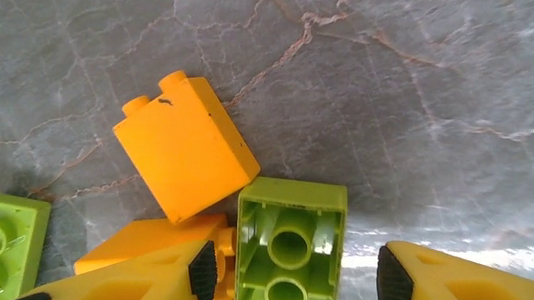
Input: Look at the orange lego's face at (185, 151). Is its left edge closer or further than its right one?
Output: Further.
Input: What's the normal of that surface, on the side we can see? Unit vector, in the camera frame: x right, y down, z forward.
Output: [-0.20, 0.20, -0.96]
